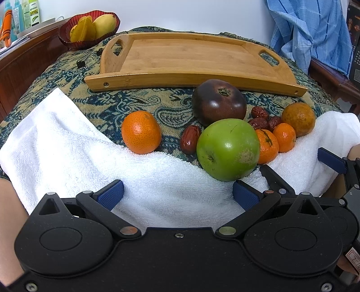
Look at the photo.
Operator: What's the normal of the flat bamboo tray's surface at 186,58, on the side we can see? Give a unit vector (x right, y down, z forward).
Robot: [0.08, -0.63, -0.77]
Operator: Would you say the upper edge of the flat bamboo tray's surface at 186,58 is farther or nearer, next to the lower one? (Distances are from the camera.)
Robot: Farther
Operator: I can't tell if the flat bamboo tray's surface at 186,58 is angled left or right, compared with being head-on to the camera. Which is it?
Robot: Right
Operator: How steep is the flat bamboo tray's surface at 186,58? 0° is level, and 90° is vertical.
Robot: 3 degrees
